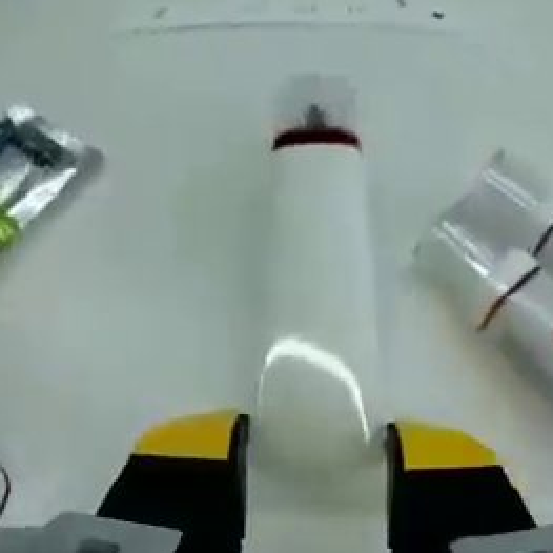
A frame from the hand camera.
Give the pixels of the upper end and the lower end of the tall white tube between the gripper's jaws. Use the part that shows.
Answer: (318, 78) and (324, 470)
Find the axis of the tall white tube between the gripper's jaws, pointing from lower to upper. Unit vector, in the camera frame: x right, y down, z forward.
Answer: (0.04, -0.87, 0.49)
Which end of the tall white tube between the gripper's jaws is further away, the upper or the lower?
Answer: The upper end
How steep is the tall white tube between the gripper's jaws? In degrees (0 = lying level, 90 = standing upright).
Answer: 0 degrees
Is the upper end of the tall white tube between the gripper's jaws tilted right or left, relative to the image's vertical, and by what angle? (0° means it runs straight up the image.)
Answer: Left by 1 degree
